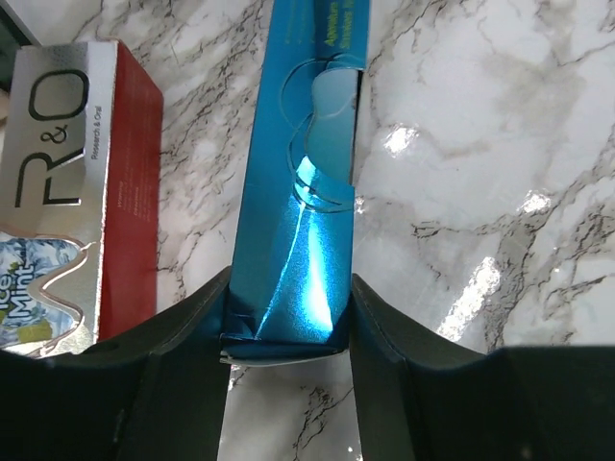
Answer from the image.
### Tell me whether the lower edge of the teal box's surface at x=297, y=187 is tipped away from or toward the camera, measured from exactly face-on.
toward the camera

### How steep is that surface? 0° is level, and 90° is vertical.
7 degrees

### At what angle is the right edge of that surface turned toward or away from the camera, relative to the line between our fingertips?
away from the camera by 4 degrees

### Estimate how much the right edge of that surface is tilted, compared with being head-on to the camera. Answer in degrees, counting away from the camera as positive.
2

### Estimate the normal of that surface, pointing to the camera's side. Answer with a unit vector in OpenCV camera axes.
x=0.06, y=-0.22, z=-0.97

